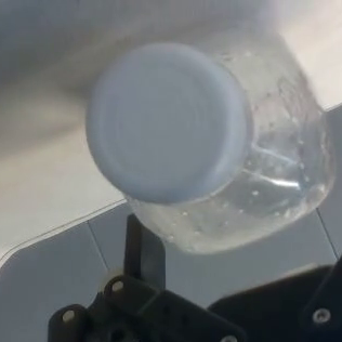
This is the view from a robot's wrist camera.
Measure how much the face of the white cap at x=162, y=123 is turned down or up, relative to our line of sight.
up by 5°
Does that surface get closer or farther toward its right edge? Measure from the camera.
closer
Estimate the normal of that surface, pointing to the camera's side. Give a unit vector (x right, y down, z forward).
(-0.18, -0.03, -0.98)
